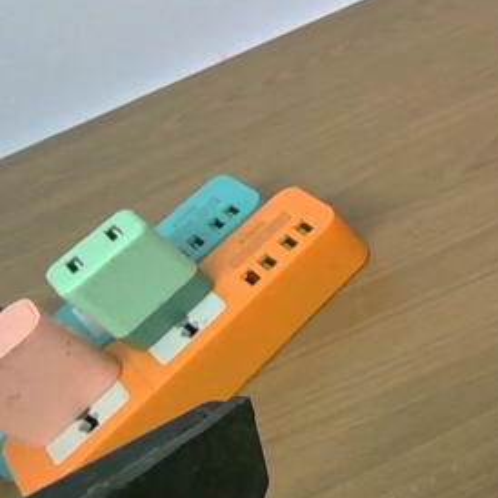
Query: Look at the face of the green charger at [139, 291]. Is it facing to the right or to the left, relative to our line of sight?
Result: Right.
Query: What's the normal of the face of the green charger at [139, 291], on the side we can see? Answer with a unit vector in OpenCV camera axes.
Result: x=0.40, y=0.33, z=-0.86
